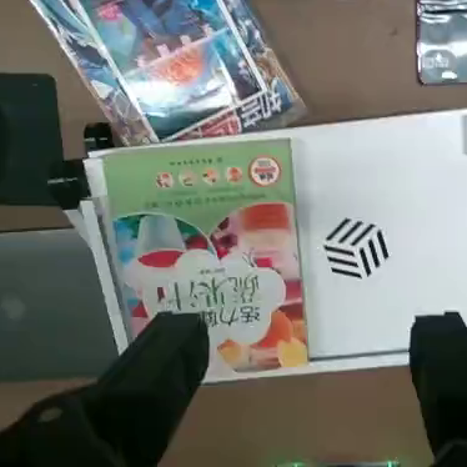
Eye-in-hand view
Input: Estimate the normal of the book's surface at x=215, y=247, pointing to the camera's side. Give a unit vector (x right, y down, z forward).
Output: x=-0.20, y=0.35, z=-0.91
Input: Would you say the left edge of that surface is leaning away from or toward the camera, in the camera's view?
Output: Away.
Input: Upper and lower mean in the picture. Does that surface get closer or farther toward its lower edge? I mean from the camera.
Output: Farther.
